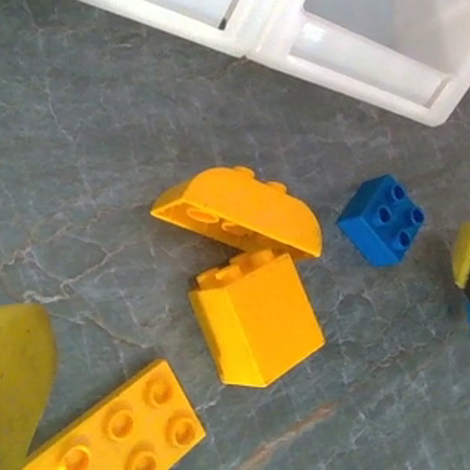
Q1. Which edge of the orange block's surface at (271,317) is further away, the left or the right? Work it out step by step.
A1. Normal (right, down, forward): x=0.47, y=-0.13, z=-0.87
Result: The right edge

